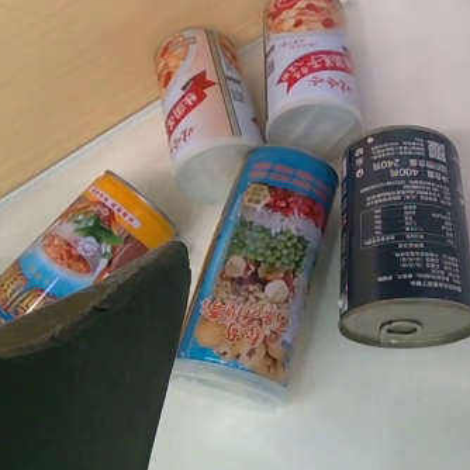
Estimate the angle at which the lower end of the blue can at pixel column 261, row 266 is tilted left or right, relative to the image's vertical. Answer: left by 18 degrees
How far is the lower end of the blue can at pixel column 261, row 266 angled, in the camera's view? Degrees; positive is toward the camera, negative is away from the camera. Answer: 20
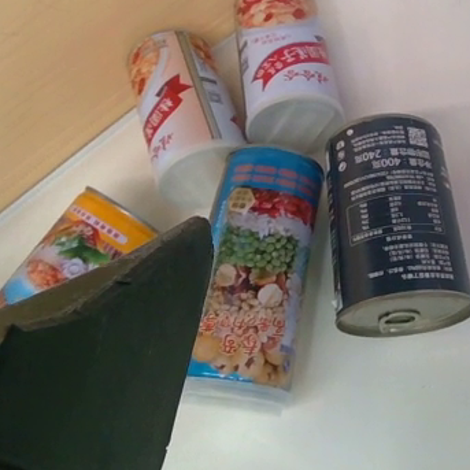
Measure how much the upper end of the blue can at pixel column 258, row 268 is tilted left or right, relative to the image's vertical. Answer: right by 5 degrees
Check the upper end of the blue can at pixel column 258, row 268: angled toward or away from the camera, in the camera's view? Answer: away from the camera
